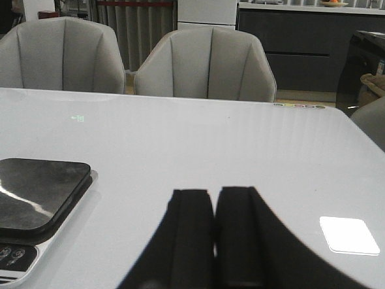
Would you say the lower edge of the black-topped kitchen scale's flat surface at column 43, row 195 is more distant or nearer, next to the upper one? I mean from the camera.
nearer

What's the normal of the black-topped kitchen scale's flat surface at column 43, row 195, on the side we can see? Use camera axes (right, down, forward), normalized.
(0.02, -0.90, -0.44)

